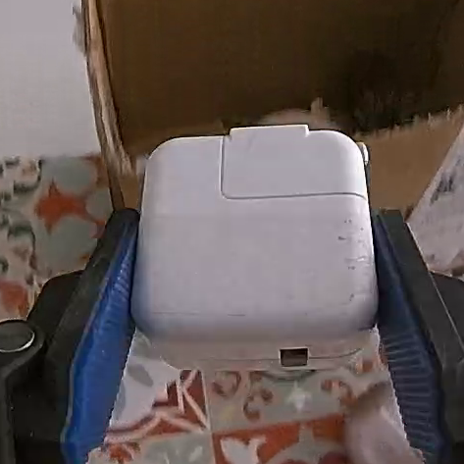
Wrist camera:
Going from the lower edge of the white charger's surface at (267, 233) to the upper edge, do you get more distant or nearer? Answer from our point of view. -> more distant
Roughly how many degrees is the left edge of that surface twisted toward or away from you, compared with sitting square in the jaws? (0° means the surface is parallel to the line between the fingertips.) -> 4° away
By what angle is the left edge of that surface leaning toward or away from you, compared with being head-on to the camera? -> 2° away
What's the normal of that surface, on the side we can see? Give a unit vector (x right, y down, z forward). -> (-0.09, -0.44, -0.90)
